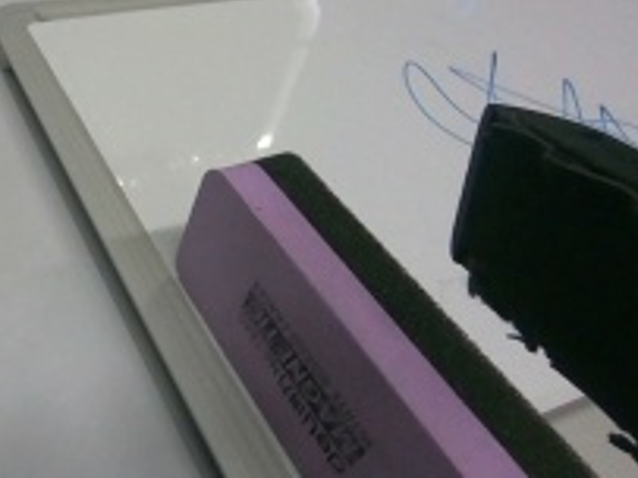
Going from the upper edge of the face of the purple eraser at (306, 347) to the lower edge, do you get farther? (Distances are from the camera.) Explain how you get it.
Normal (right, down, forward): [-0.73, 0.23, -0.65]
Result: yes
